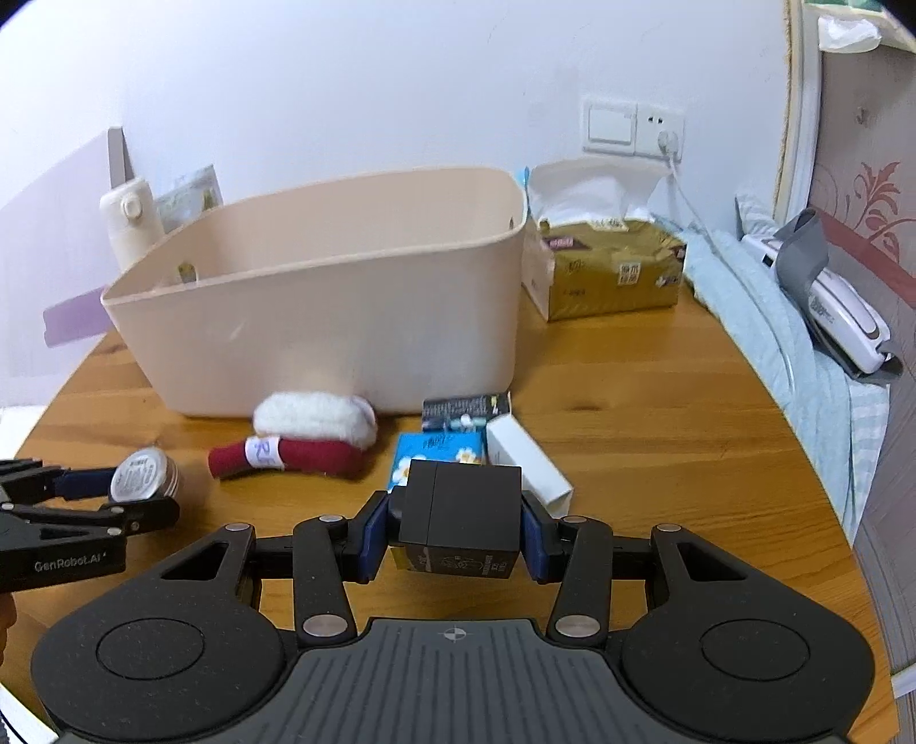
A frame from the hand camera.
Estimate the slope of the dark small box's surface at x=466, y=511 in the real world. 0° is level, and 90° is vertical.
7°
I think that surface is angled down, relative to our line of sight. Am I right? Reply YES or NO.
NO
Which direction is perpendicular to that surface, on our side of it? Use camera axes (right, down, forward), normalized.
x=0.00, y=-0.71, z=-0.70
